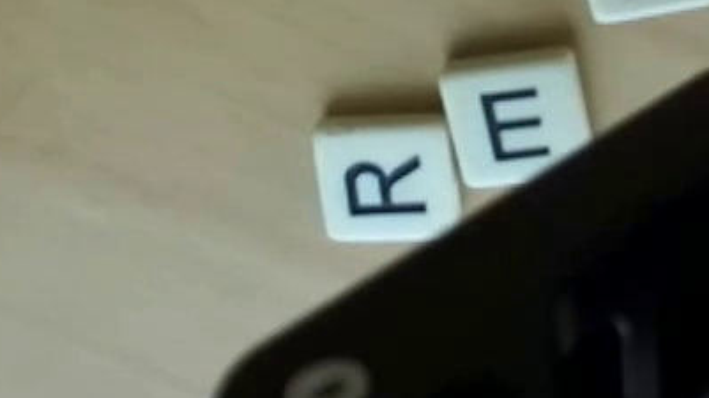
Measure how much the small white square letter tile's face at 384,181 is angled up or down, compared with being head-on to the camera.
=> 32 degrees down.
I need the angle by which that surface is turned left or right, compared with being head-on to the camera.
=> 14 degrees left.
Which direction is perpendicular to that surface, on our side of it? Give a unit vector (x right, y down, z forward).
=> (-0.22, 0.53, -0.82)
